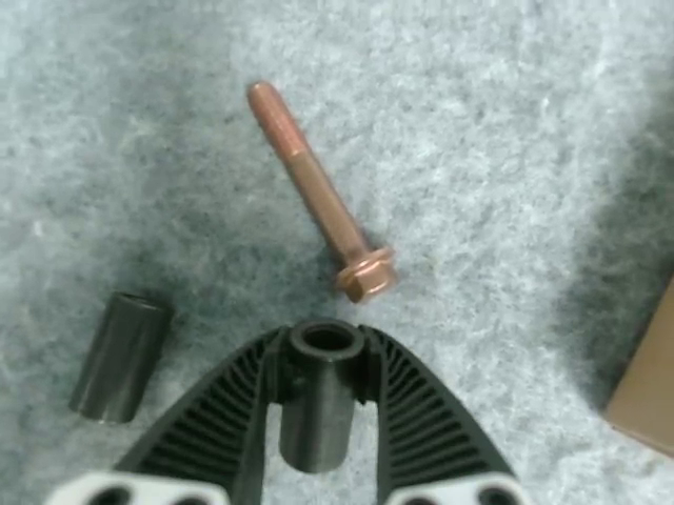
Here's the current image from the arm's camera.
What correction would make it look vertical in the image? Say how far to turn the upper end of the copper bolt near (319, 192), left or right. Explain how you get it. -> Ends: upper (253, 84); lower (379, 292)
Result: Turn it 31° right.
